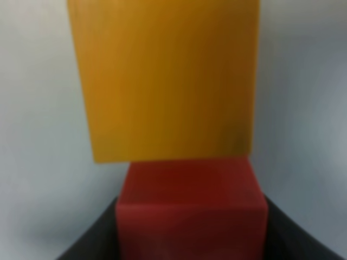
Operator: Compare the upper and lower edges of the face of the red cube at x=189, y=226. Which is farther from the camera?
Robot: Lower
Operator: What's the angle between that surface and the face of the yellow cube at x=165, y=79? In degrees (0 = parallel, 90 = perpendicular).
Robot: 6°
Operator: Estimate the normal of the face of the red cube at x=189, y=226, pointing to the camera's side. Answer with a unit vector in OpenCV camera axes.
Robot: [-0.03, 0.32, -0.95]
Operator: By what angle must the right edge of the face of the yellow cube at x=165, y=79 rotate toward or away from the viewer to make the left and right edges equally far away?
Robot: Turn it toward the viewer by 2°
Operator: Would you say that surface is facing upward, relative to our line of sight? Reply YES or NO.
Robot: NO
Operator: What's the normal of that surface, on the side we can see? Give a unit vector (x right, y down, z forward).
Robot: [0.06, 0.34, -0.94]
